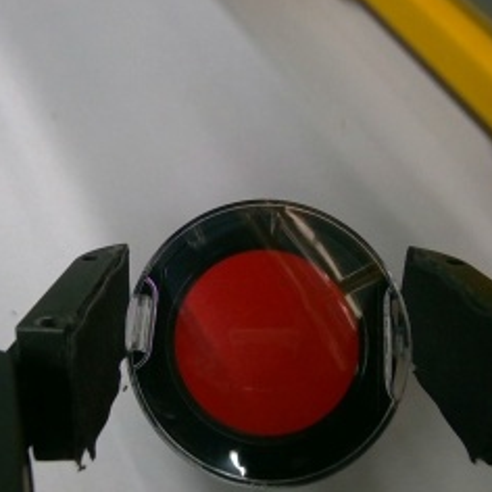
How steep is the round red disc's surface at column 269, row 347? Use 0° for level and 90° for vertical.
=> 4 degrees
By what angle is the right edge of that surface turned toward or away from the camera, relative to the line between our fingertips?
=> 4 degrees toward
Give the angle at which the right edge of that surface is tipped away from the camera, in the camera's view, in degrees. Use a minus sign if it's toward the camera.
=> 3
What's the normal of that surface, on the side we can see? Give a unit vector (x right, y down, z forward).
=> x=0.00, y=-0.27, z=-0.96
